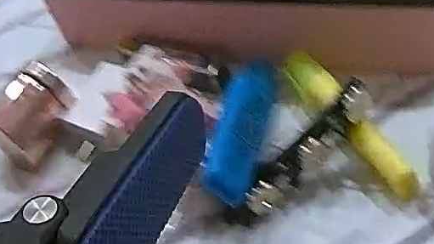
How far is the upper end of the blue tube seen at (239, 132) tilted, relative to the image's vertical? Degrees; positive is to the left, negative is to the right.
-16
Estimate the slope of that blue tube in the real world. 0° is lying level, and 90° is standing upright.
12°
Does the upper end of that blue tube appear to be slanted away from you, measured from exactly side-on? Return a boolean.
true
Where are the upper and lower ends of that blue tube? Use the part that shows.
(261, 60) and (219, 203)
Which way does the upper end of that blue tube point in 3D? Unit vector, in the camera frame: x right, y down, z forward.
x=0.24, y=-0.62, z=0.75
